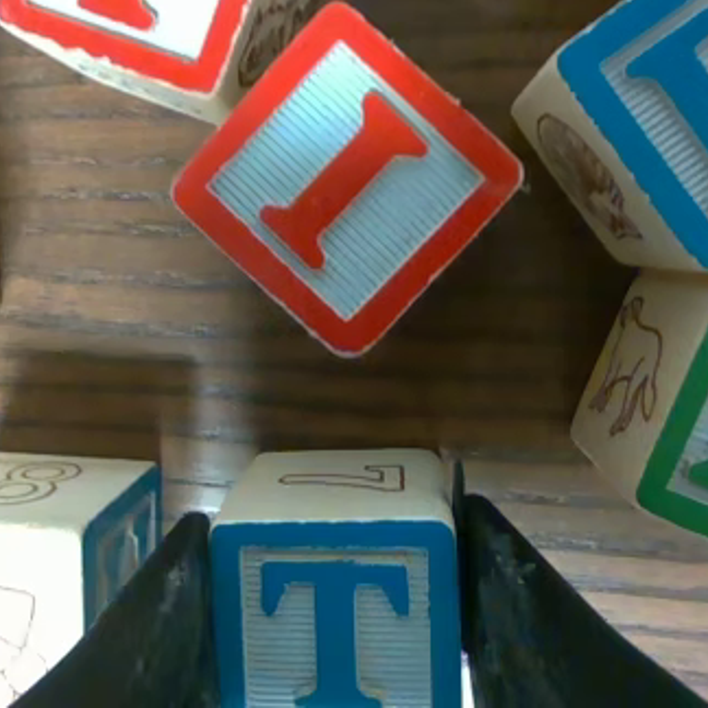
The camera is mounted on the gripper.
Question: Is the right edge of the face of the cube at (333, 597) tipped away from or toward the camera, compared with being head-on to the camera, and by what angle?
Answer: toward the camera by 4°

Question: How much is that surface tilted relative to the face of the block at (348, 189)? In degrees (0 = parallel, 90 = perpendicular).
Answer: 3°

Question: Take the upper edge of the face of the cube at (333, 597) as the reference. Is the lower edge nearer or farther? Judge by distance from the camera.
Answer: farther

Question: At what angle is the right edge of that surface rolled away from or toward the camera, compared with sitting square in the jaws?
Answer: toward the camera by 5°

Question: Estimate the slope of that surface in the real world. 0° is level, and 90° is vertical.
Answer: 3°

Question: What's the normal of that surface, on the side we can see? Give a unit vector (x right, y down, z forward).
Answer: (-0.04, 0.09, -1.00)

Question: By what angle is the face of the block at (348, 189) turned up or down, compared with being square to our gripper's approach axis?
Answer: up by 20°

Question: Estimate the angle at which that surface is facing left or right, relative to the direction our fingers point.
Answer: left by 7°

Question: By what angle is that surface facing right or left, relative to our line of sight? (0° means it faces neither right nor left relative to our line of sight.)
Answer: left by 4°

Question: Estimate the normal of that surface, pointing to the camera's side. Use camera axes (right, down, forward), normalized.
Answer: (-0.07, 0.13, -0.99)

